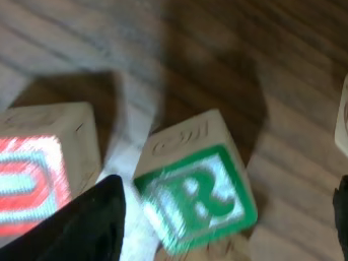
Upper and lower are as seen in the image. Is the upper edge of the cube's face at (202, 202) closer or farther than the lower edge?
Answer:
Closer
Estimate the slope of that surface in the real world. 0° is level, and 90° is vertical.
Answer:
1 degree
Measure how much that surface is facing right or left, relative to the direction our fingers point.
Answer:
Right by 6 degrees
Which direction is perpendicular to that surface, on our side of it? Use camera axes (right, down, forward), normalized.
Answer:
x=-0.06, y=0.35, z=-0.93
